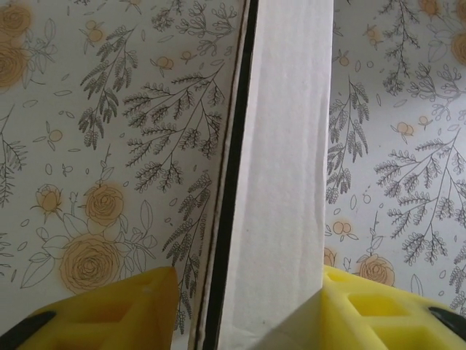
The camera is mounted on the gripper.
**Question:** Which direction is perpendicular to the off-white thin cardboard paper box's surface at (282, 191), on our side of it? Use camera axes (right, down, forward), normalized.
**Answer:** x=0.14, y=-0.24, z=-0.96

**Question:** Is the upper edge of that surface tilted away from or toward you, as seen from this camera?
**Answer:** Away from me

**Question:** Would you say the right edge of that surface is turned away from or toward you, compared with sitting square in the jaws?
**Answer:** Away from me

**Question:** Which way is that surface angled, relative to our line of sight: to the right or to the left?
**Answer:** To the right

